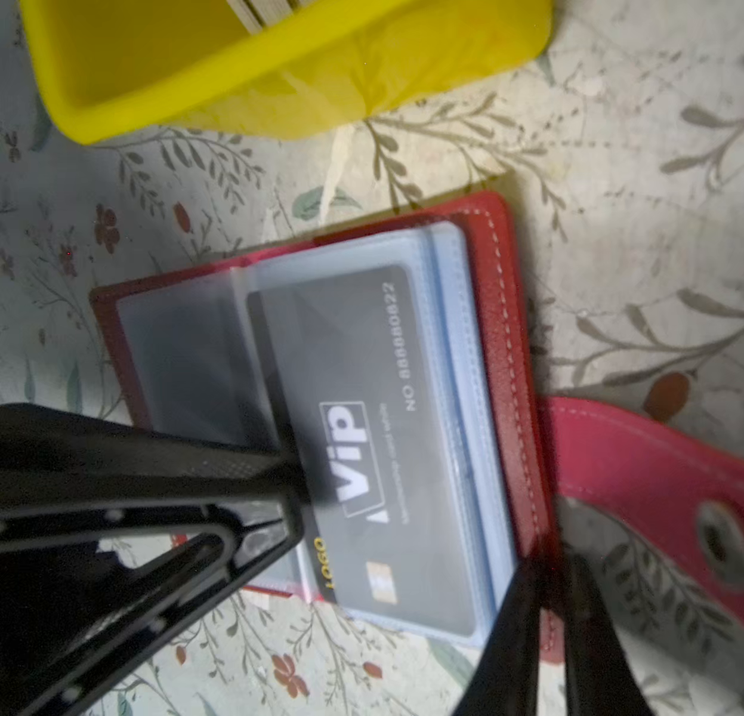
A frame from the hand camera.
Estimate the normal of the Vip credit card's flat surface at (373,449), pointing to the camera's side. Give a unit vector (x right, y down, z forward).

x=-0.72, y=0.22, z=-0.66

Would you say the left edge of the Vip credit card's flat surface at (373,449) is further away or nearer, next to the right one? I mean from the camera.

Further away.

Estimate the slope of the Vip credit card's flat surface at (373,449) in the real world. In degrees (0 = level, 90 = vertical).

2°.

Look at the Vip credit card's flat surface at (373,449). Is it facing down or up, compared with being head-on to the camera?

Down.

